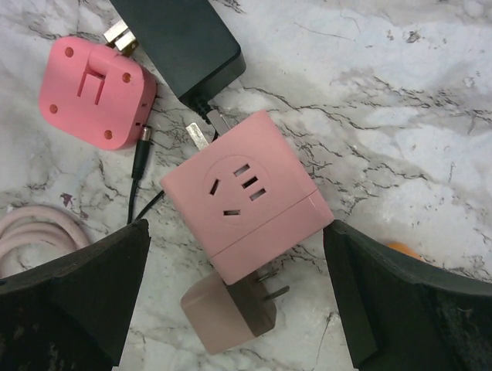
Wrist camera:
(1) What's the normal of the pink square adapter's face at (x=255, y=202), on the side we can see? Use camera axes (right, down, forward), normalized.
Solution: (-0.12, 0.07, -0.99)
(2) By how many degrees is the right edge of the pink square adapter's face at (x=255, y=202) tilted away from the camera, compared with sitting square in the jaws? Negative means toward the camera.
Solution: -6
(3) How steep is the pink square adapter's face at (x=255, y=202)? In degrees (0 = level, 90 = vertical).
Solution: 1°.
